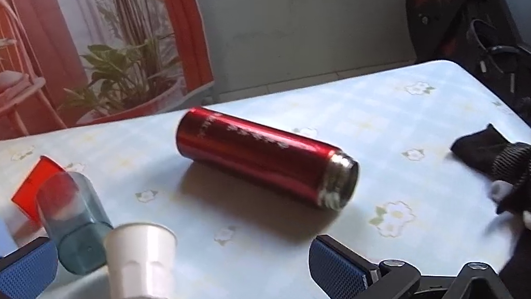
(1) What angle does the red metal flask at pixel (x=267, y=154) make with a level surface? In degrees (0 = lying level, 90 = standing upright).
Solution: 1 degree.
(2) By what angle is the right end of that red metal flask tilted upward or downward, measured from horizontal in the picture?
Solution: Down by 19 degrees.
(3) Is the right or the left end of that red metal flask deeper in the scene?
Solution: Left.
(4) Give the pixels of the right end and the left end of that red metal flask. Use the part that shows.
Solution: (x=355, y=186) and (x=179, y=124)
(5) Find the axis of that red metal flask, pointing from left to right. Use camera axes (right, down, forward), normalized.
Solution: x=0.82, y=0.28, z=-0.51
